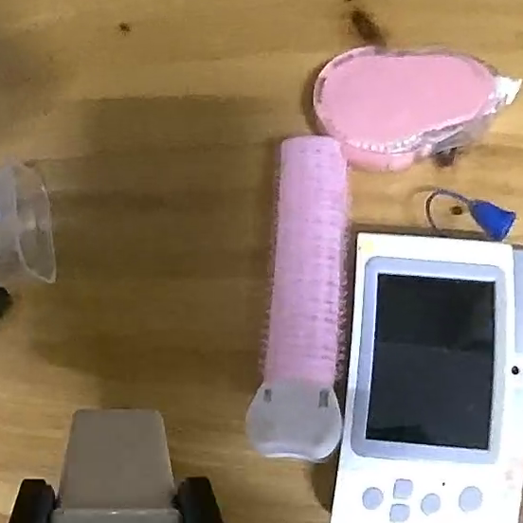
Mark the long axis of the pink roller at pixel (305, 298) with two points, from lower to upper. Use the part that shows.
(286, 459) and (315, 136)

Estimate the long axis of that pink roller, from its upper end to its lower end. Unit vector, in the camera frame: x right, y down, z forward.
x=-0.11, y=0.92, z=-0.36

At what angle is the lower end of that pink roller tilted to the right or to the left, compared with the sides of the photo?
5° to the left.

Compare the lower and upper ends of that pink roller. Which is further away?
The upper end.

